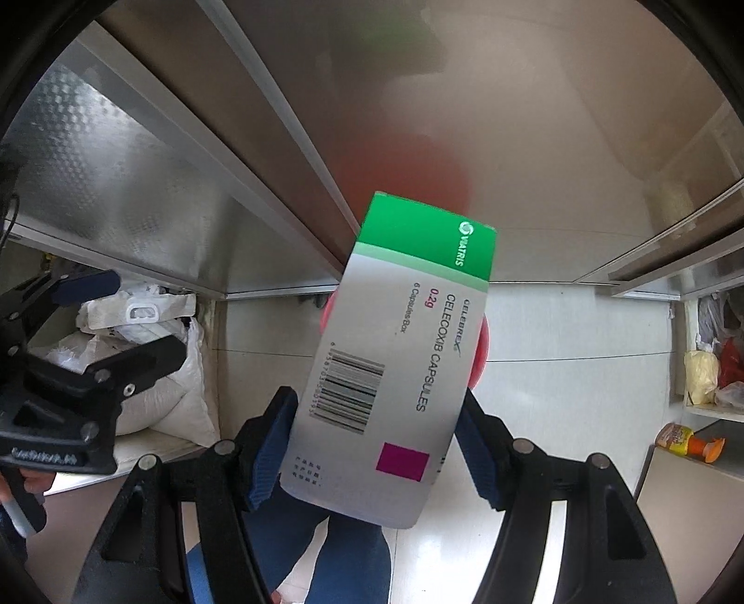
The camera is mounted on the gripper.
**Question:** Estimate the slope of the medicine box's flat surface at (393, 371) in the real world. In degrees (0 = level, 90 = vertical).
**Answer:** 11 degrees.

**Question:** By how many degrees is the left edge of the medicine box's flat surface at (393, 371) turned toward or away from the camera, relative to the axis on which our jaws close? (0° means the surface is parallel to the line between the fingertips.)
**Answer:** 1 degree away.

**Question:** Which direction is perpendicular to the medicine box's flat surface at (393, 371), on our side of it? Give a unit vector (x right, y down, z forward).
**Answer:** (-0.02, -0.30, -0.95)

